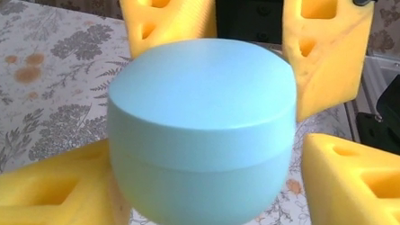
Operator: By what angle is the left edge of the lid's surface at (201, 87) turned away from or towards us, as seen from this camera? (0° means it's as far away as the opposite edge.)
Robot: 3° towards
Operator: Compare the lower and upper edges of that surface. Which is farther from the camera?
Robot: upper
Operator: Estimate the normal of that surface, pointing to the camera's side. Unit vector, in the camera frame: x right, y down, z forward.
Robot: x=0.02, y=-0.83, z=-0.56
